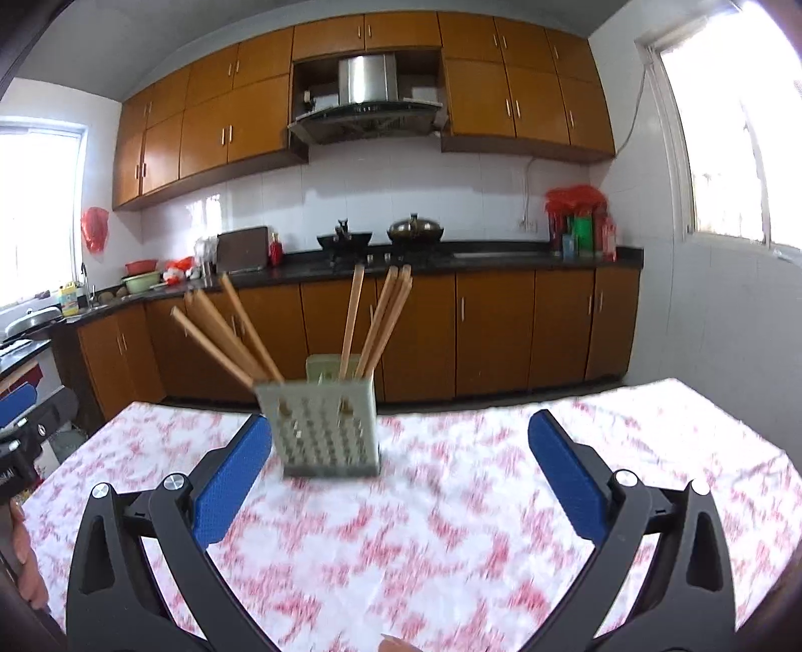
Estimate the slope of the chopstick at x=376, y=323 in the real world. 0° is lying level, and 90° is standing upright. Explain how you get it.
Ends: upper x=396, y=266; lower x=357, y=379
Axis, lower to upper (right, down, forward): (0.32, -0.80, -0.50)
Up: (-0.05, -0.96, -0.27)
Result: 63°
